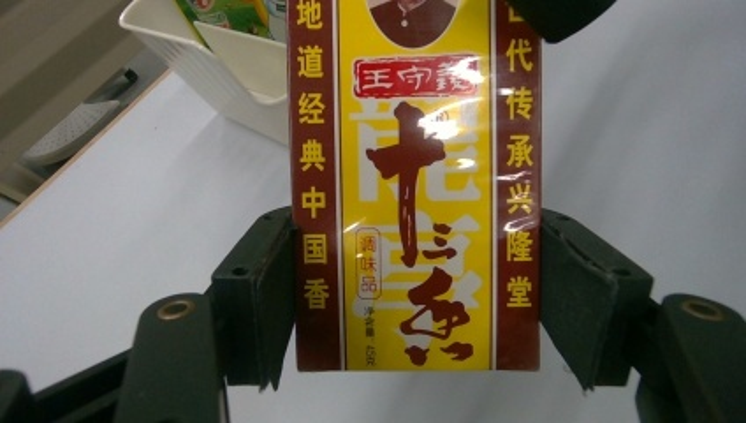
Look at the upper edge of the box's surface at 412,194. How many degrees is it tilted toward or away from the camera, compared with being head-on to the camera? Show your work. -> Normal (right, down, forward): (-0.04, 0.08, -1.00)
Result: Toward by 2 degrees
